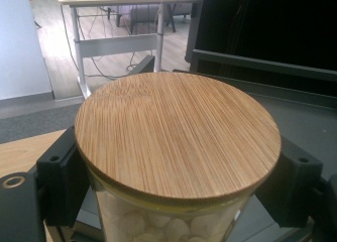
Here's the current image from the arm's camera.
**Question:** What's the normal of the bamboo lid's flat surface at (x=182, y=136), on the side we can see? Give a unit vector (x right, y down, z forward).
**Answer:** x=0.09, y=-0.76, z=-0.64

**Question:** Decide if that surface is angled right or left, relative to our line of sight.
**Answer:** Right

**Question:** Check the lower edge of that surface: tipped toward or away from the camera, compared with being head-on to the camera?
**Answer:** Toward the camera

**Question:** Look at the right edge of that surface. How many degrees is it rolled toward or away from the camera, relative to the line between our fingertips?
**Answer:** Away from the camera by 2 deg

